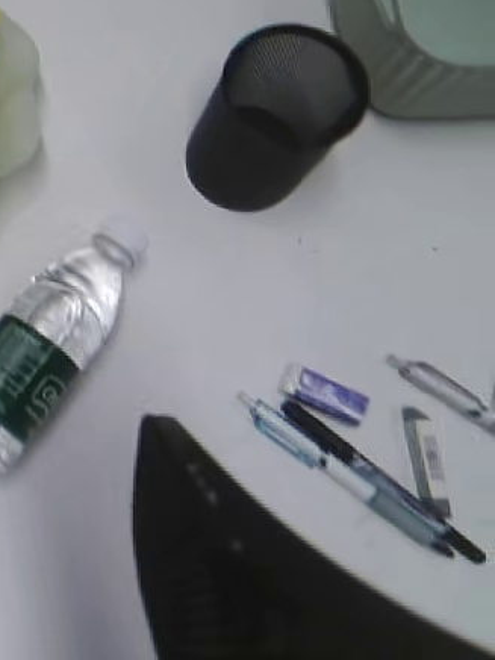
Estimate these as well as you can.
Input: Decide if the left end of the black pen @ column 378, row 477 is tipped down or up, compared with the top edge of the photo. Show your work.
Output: Ends: left column 282, row 404; right column 486, row 559
Result: up
